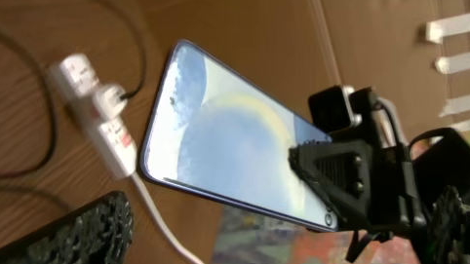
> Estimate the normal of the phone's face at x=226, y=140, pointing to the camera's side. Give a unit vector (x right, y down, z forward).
x=0.71, y=-0.17, z=-0.68
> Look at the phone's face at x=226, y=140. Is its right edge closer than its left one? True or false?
False.
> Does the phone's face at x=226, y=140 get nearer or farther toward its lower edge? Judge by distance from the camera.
Nearer.
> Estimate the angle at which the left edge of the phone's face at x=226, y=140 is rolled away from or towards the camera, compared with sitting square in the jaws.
54° towards the camera.
